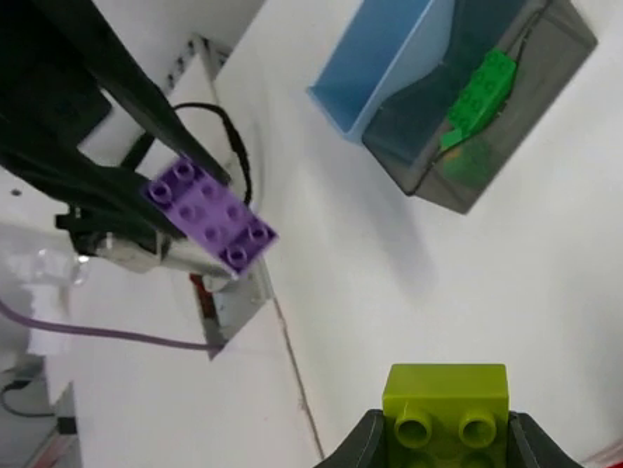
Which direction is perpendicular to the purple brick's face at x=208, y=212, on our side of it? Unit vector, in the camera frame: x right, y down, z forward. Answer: x=0.07, y=-0.23, z=-0.97
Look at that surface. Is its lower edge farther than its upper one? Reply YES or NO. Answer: NO
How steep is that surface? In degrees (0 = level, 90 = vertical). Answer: 56°
